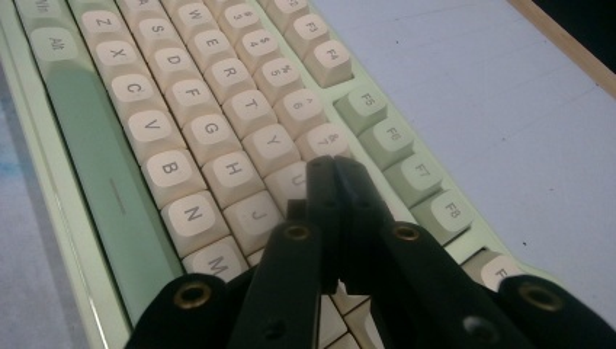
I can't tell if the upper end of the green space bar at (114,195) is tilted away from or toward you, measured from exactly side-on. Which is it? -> away
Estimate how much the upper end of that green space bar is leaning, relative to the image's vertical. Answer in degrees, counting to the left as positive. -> 21
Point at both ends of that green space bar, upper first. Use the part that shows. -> (65,69) and (160,310)
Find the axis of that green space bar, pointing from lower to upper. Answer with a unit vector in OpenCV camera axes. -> (-0.51, -0.80, 0.31)
